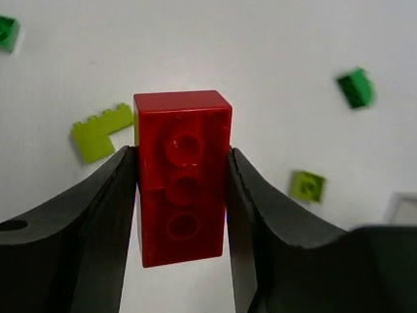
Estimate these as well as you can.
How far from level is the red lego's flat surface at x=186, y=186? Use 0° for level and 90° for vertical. 28°.
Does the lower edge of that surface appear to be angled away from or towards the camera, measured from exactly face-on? Away.
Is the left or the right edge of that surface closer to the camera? Left.
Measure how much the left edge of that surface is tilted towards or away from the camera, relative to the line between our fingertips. 9° towards.
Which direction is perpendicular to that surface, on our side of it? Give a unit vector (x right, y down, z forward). (0.18, 0.43, -0.88)
